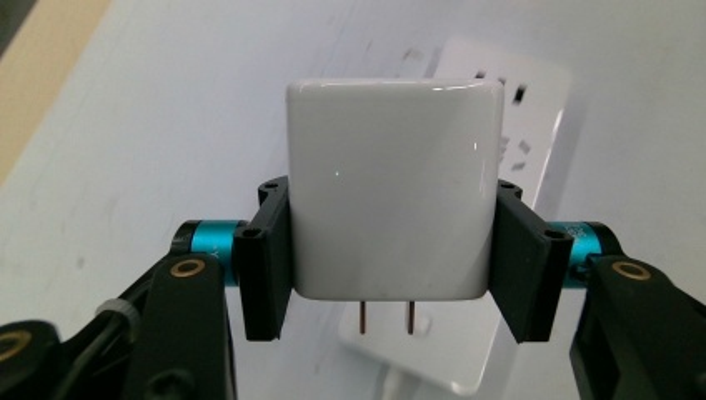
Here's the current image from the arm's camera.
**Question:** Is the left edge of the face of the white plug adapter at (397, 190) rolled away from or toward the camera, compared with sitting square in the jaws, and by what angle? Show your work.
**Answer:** Normal (right, down, forward): (-0.02, 0.21, -0.98)
Line between the fingertips: (1.00, 0.00, 0.00)
Result: 1 deg away.

